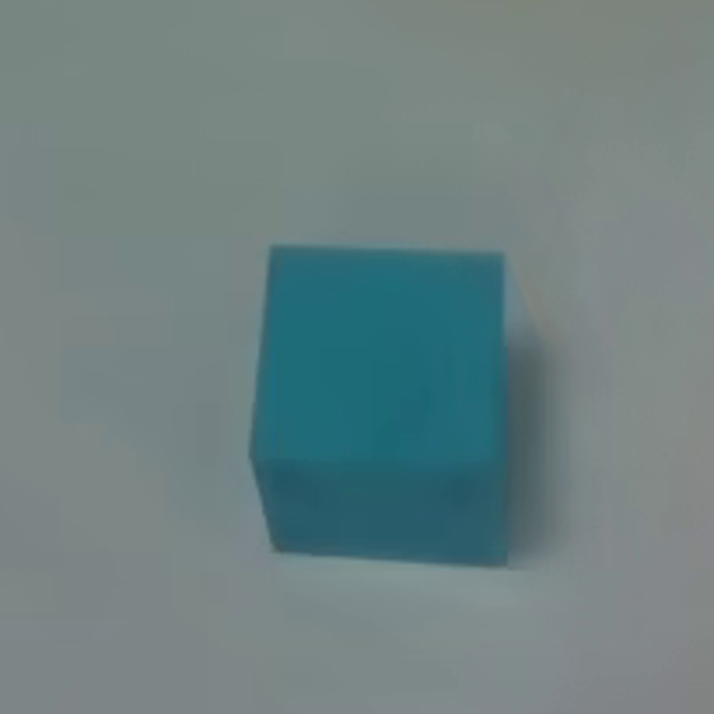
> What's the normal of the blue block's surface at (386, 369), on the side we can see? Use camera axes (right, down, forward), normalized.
(-0.06, -0.49, -0.87)
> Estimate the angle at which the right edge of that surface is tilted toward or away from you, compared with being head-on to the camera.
3° toward me.
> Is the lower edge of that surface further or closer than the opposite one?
Closer.
